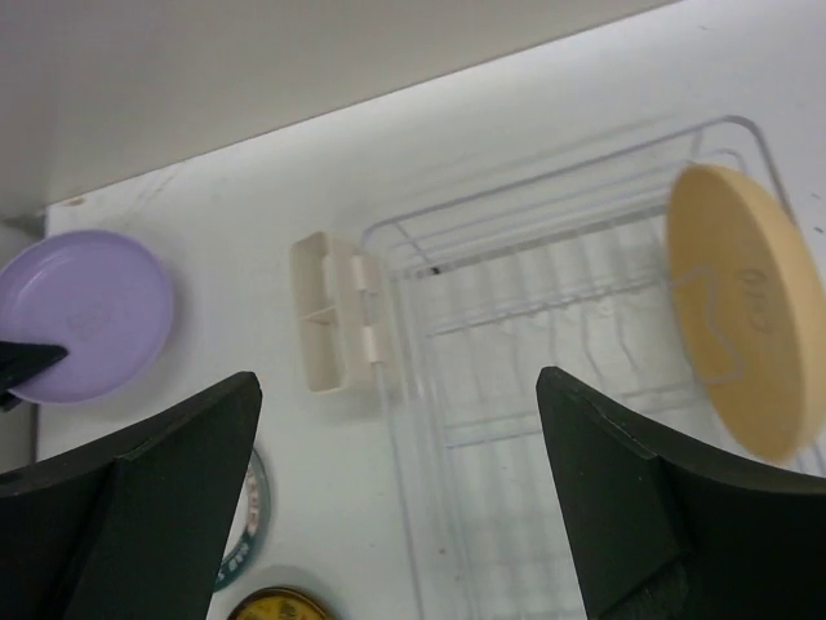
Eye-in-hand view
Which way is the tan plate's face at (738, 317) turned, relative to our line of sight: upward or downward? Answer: downward
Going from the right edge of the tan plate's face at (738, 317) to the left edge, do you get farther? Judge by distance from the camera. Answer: yes
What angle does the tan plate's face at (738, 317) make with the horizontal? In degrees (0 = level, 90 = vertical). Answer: 87 deg
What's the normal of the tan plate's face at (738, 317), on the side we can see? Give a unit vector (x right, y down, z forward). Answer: [-0.95, 0.22, 0.22]
